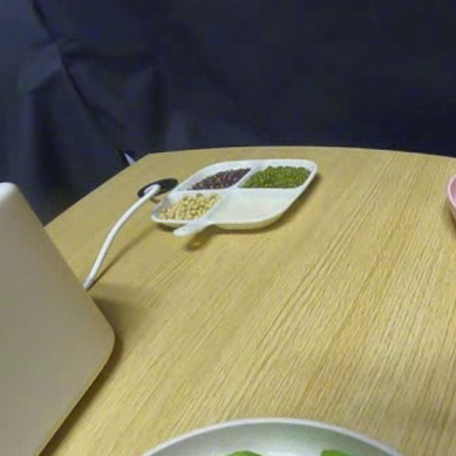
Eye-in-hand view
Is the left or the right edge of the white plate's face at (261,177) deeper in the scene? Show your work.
Normal (right, down, forward): x=-0.31, y=-0.83, z=-0.47
Result: Left
